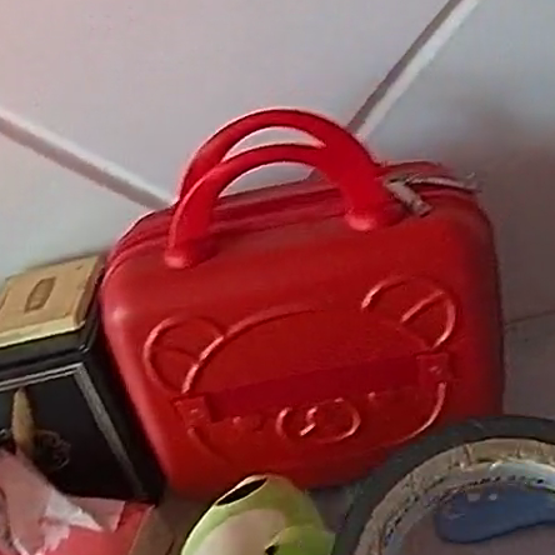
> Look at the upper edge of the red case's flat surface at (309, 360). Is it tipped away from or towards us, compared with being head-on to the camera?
Towards us.
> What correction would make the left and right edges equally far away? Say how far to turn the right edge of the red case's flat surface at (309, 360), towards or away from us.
0°.
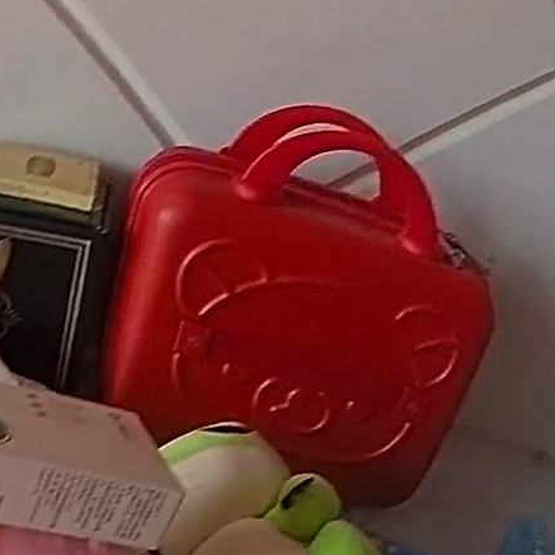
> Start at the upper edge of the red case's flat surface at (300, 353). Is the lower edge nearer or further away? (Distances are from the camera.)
Further away.
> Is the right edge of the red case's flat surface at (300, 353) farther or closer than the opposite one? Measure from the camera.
Farther.
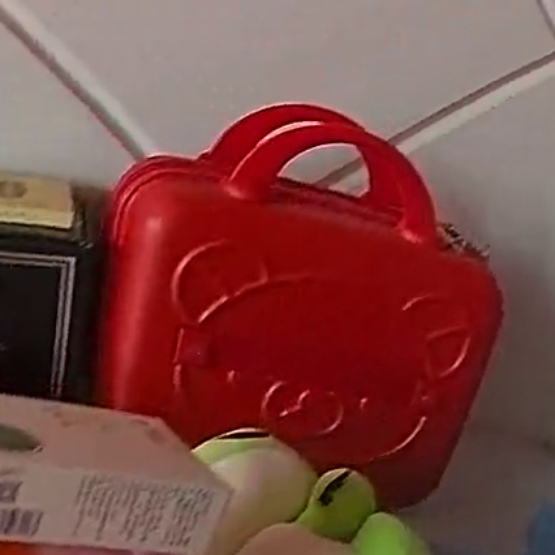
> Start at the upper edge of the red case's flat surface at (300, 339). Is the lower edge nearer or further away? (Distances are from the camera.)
Further away.
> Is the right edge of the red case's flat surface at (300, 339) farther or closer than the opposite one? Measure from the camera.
Farther.
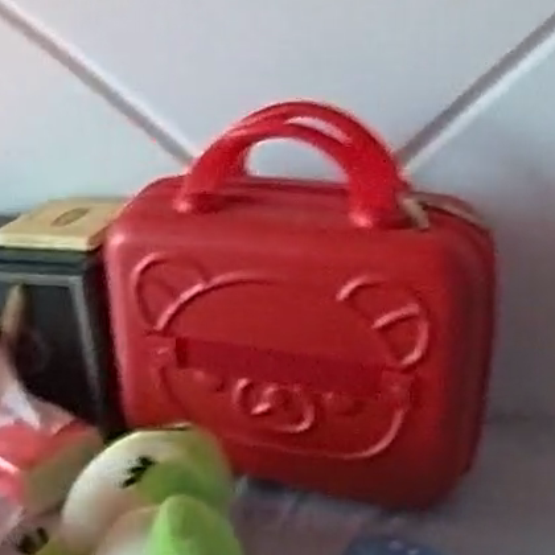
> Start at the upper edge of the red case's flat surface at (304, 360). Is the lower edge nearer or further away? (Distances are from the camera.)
Further away.
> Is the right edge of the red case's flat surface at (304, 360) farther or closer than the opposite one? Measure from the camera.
Closer.
